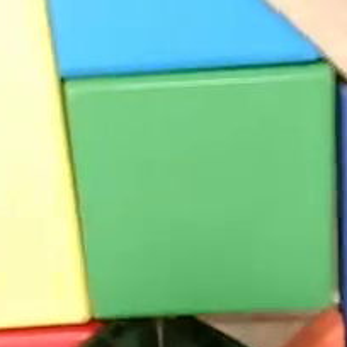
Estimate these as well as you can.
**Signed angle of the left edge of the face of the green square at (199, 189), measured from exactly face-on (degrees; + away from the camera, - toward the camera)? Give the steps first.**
Normal (right, down, forward): x=-0.03, y=0.31, z=-0.95
Result: 0

